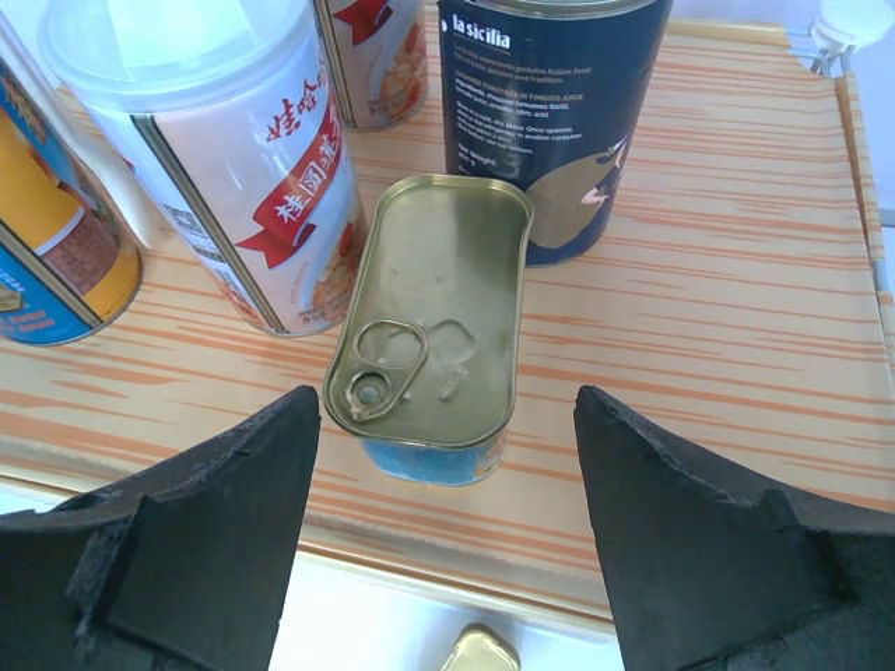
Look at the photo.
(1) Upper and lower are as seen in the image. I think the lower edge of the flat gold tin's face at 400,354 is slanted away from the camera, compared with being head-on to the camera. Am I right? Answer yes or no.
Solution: No
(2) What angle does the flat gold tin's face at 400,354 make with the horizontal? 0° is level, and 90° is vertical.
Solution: 6 degrees
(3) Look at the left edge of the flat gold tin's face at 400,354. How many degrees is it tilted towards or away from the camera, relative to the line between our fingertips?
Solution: 2 degrees towards the camera
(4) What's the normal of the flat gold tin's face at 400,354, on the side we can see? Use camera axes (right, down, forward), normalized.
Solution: (0.04, -0.51, -0.86)
